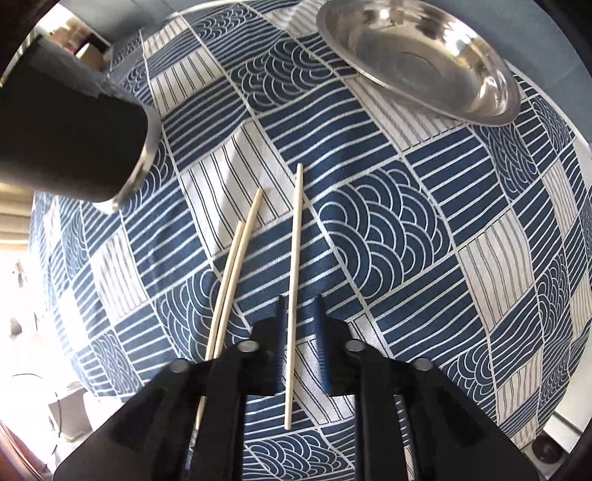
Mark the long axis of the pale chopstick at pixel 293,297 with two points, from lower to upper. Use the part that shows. 287,429 and 299,163
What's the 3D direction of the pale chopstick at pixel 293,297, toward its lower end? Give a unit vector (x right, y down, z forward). (-0.05, 1.00, -0.05)
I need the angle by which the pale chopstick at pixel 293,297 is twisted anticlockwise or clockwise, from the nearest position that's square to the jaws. 3° clockwise
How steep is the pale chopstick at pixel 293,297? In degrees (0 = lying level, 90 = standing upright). 0°
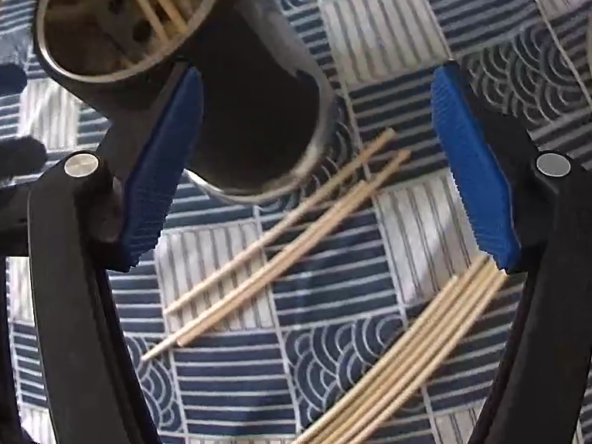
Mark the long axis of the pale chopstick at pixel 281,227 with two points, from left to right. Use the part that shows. 163,314 and 392,129
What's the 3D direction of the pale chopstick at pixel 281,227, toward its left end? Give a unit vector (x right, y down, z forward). (-0.75, 0.66, 0.12)
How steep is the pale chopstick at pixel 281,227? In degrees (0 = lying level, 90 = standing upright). 0°
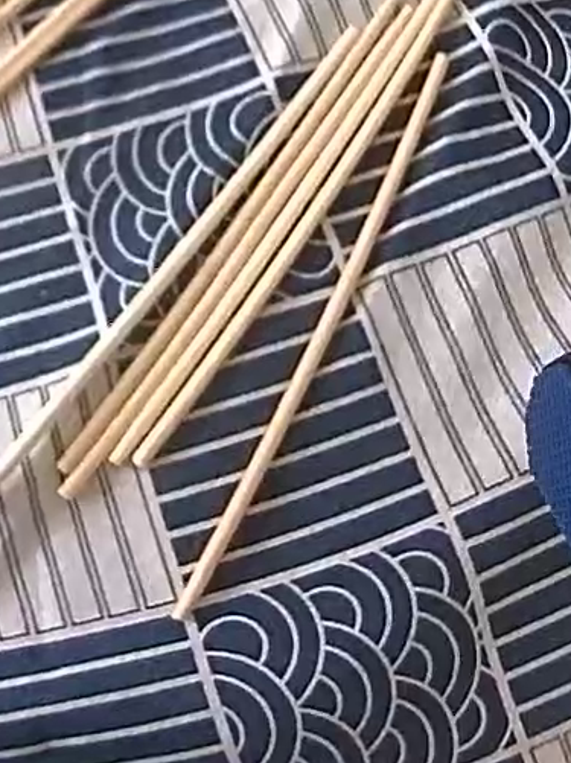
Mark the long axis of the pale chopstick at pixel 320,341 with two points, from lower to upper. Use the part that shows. 177,618 and 445,54
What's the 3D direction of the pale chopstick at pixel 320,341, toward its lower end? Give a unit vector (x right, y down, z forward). (-0.42, 0.88, -0.23)
